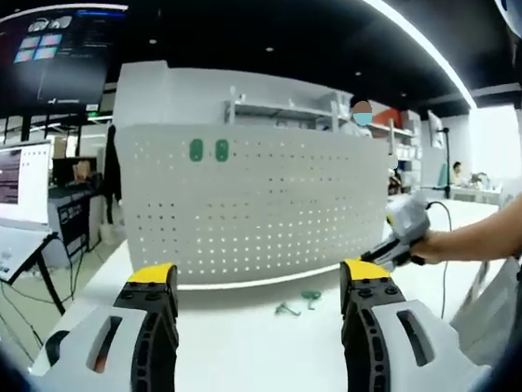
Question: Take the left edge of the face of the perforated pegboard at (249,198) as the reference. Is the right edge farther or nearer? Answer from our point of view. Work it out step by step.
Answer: Normal (right, down, forward): (0.28, 0.15, -0.95)
Result: Farther

